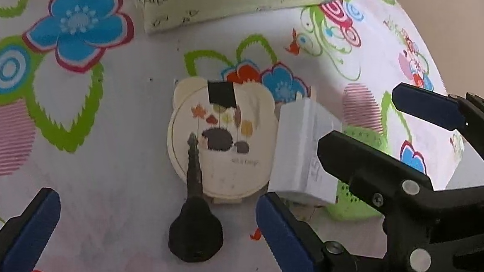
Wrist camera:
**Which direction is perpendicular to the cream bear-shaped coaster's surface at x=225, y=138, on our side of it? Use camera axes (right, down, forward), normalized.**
x=0.36, y=-0.25, z=-0.90

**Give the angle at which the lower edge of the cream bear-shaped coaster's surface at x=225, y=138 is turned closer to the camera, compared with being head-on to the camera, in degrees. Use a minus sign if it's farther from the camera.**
14

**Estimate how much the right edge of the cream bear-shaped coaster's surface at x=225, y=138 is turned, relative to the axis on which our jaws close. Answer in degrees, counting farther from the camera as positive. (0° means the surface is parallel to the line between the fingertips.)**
1

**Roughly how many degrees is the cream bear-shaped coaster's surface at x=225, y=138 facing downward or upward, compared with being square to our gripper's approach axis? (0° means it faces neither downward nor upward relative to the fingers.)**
upward by 33 deg

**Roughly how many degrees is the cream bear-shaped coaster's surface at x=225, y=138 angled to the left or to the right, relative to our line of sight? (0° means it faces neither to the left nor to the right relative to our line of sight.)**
to the right by 18 deg

